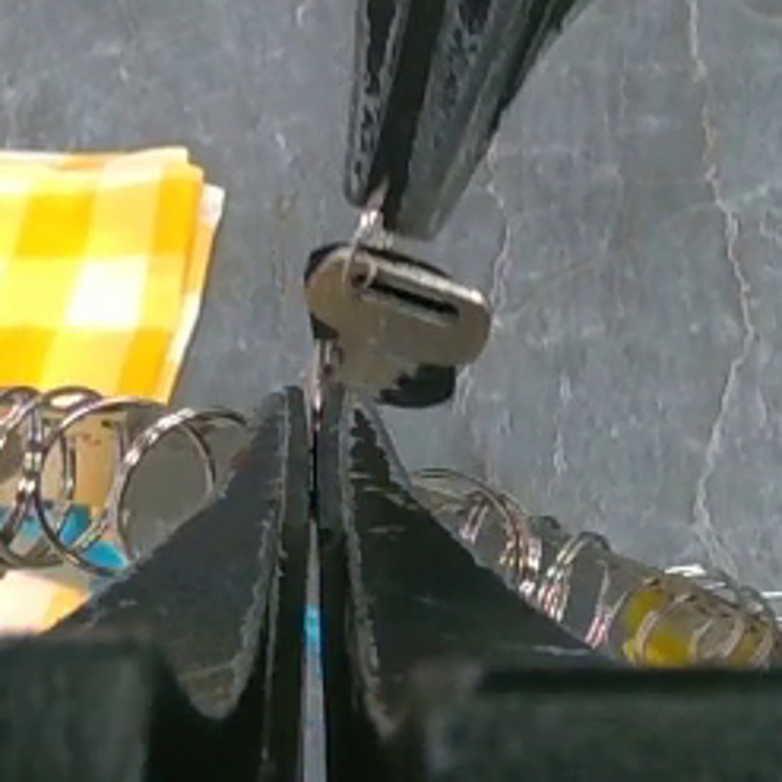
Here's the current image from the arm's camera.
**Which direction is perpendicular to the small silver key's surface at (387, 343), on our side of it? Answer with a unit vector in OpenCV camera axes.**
(0.12, 0.52, -0.85)

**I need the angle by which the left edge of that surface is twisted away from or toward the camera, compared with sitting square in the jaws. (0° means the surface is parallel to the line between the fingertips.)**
toward the camera by 5°

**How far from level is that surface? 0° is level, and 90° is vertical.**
63°

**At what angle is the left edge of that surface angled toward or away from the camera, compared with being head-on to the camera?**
toward the camera by 8°

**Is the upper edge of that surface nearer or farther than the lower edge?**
nearer

